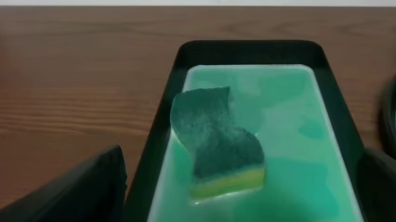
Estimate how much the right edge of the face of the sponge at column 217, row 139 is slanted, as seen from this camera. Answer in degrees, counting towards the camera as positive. 4
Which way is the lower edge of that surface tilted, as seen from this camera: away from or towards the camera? towards
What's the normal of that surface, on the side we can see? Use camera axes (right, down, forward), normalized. x=-0.09, y=-0.72, z=-0.69
